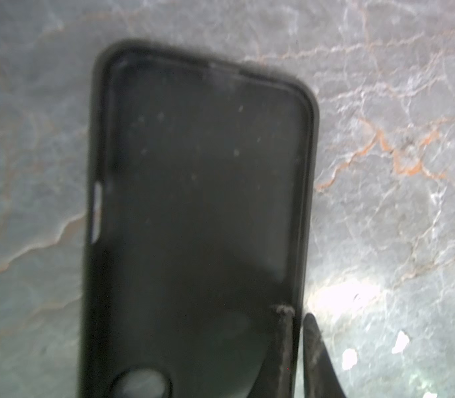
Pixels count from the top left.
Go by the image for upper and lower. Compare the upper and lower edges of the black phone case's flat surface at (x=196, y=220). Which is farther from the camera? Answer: Lower
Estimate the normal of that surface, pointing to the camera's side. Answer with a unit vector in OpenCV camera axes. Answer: (-0.04, 0.09, -1.00)
